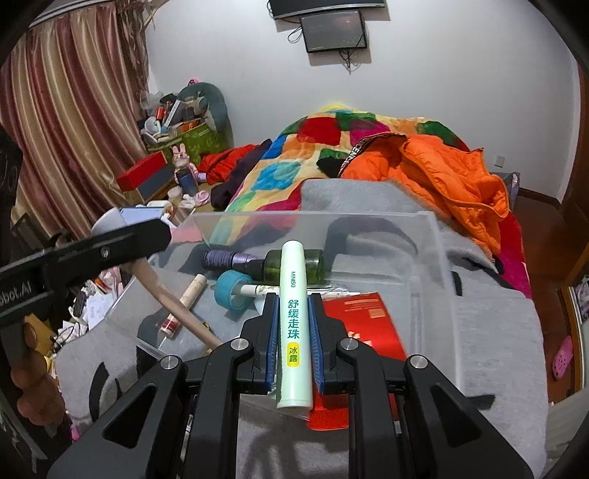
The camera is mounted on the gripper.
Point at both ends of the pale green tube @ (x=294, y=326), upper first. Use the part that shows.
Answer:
(x=292, y=241) and (x=296, y=411)
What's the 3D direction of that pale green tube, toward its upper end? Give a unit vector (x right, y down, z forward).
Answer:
[-0.02, -0.68, 0.73]
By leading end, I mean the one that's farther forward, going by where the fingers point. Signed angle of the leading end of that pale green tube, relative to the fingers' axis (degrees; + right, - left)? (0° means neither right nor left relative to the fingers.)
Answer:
-1
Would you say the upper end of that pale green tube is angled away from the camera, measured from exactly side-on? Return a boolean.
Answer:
True
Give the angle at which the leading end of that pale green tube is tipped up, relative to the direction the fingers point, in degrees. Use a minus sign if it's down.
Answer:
30
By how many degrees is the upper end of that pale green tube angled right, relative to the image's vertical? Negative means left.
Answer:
-1
